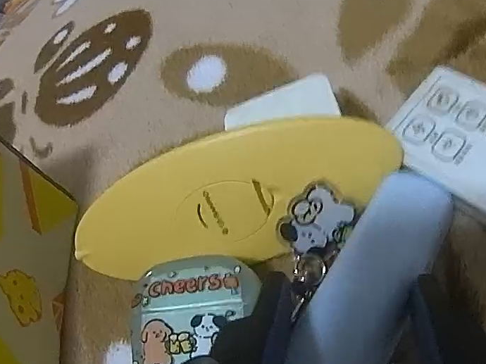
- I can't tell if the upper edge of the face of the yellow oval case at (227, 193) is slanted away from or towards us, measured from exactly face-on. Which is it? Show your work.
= Normal (right, down, forward): (-0.27, 0.14, -0.95)
Result: towards us
